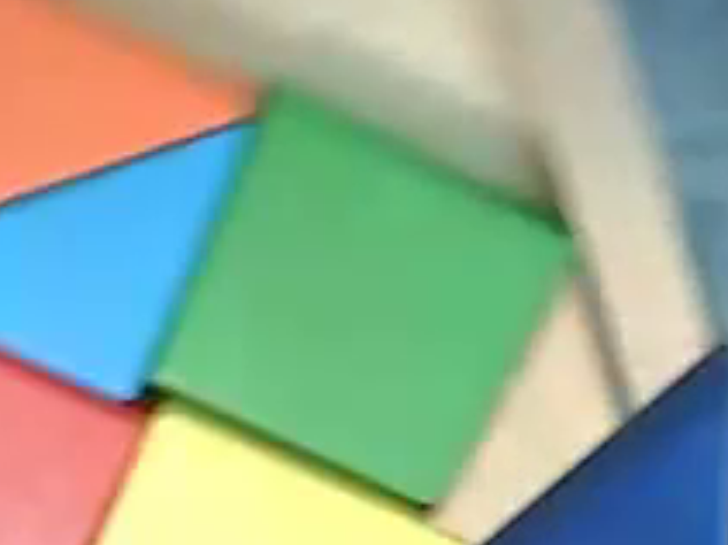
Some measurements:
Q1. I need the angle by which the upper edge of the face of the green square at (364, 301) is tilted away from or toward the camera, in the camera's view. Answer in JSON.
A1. {"direction": "toward", "degrees": 18}

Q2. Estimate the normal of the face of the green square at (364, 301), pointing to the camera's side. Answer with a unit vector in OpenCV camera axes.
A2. (-0.03, 0.30, -0.95)

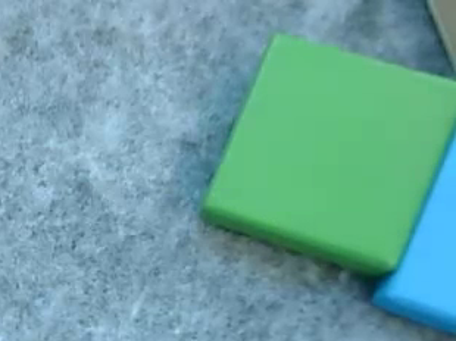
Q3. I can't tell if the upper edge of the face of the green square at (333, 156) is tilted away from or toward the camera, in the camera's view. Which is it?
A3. away

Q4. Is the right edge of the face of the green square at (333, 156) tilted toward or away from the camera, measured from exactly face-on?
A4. away

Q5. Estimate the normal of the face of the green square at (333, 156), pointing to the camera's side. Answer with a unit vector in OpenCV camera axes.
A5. (0.17, -0.32, -0.93)

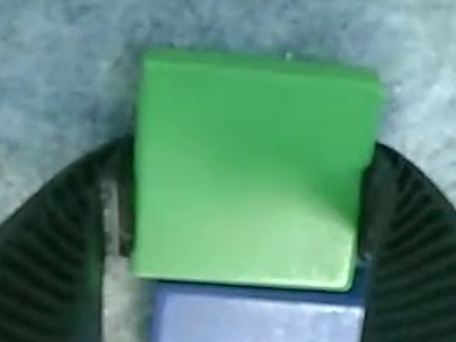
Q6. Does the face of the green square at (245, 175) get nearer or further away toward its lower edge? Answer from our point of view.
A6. further away

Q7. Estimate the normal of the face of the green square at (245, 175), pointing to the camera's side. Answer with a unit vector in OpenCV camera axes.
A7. (0.00, 0.40, -0.92)

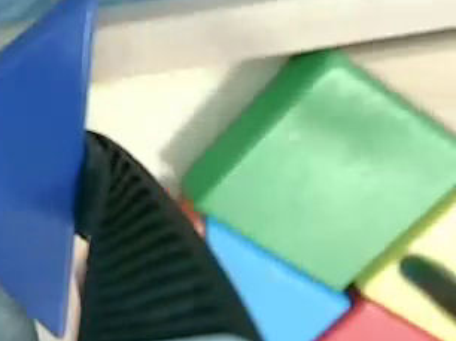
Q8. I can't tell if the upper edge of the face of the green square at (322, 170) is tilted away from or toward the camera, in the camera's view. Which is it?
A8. toward

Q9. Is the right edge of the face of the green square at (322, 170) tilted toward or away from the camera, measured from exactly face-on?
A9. away

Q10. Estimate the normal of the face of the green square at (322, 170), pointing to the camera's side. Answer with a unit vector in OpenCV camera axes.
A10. (0.22, 0.52, -0.83)

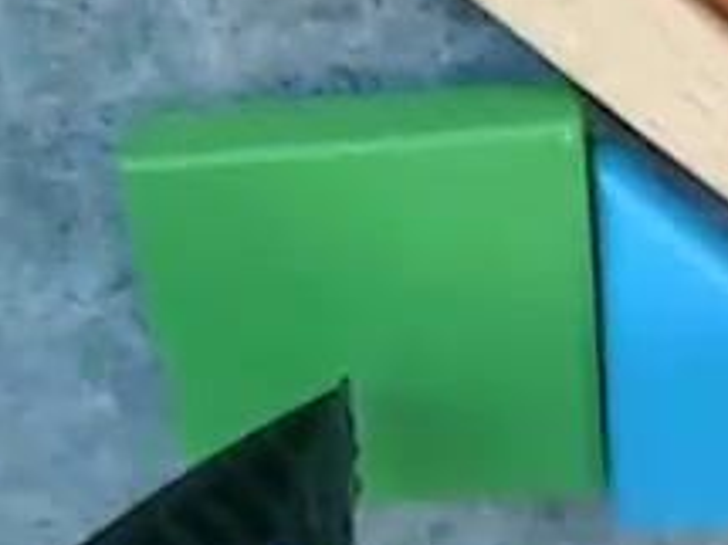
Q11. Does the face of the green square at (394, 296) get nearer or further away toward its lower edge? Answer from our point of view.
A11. further away

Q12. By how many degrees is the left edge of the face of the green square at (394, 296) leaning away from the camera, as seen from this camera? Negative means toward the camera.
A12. 4

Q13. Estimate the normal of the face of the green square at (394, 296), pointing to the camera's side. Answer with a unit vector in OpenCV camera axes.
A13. (-0.08, 0.51, -0.86)

